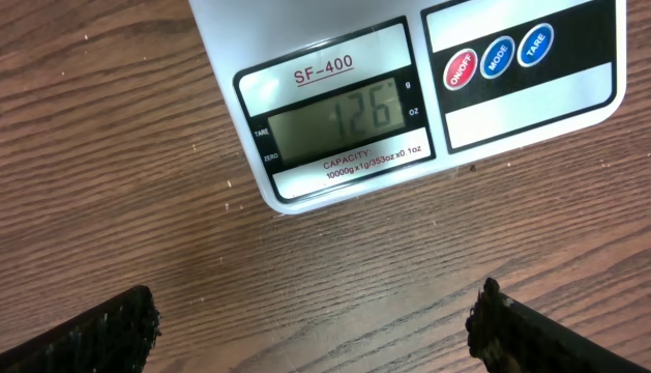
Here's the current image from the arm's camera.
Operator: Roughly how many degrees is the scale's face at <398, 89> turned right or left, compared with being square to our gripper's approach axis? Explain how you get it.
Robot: Normal (right, down, forward): (0.03, 0.32, -0.95)
Fingers: (-0.01, -0.44, 0.90)
Result: 1 degree right.
